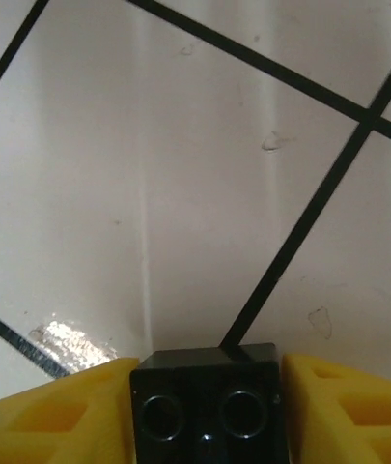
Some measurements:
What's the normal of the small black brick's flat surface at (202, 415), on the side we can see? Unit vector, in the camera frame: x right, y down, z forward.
(-0.10, -0.16, -0.98)
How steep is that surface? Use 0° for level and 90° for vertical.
6°
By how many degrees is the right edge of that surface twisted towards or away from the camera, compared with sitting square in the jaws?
4° towards
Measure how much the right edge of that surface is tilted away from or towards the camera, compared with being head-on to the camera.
5° towards
